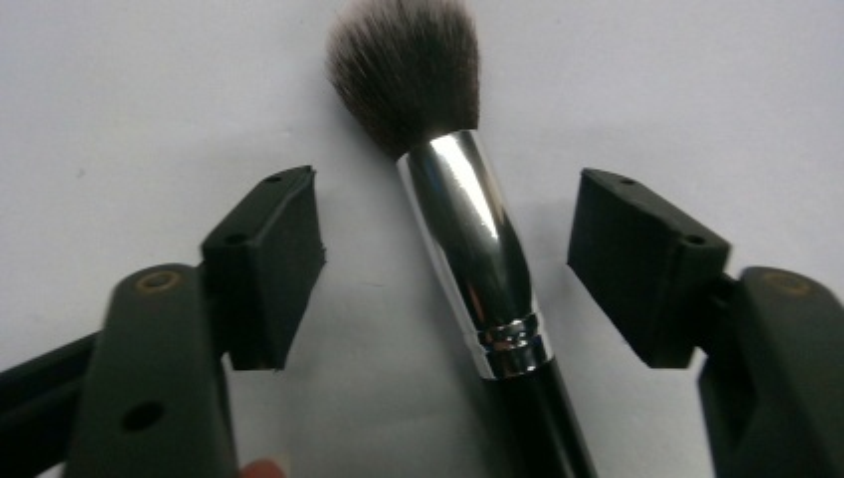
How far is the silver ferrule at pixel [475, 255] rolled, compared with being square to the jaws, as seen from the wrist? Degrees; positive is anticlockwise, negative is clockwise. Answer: 22
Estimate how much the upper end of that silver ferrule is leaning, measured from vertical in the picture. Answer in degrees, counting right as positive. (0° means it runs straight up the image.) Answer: -21
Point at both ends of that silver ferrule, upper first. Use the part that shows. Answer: [432, 140] and [521, 374]
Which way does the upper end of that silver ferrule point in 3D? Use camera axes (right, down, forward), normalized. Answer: x=-0.35, y=-0.94, z=0.05
